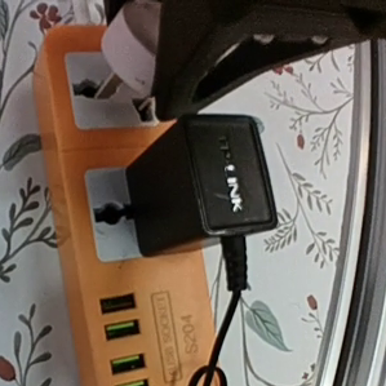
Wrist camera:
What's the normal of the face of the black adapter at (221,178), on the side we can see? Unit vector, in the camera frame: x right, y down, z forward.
(0.42, -0.26, -0.87)
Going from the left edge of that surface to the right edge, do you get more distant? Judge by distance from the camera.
Yes.
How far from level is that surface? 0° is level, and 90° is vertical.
1°.
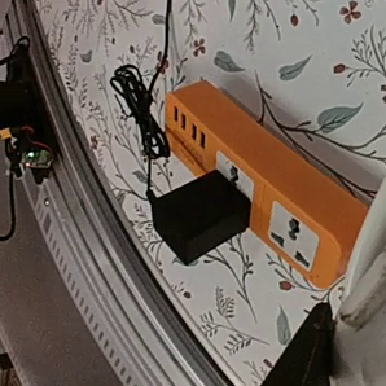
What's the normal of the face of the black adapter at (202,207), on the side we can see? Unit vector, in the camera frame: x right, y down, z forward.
(-0.03, -0.55, -0.83)
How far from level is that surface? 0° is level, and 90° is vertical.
57°.
